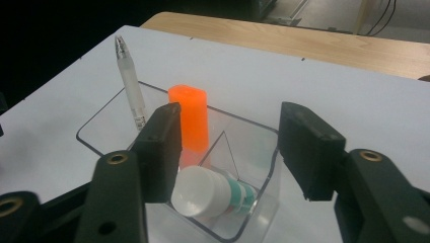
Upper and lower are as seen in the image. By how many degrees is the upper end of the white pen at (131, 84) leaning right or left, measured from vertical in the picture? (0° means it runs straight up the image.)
15° left.
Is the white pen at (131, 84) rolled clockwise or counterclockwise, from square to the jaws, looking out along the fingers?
Counterclockwise.
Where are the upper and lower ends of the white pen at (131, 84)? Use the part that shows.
(118, 35) and (143, 129)
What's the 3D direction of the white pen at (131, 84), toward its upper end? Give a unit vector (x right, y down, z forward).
[-0.15, -0.93, -0.32]
